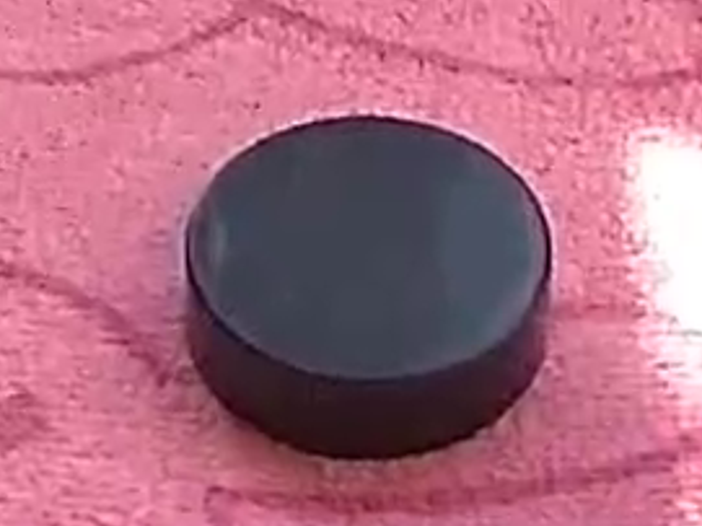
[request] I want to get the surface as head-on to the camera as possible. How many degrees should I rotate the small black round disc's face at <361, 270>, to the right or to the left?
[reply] Turn it left by 2 degrees.
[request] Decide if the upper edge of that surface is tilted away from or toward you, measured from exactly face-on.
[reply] Away.
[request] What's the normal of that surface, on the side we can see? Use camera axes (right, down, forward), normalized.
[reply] [0.02, -0.66, -0.75]
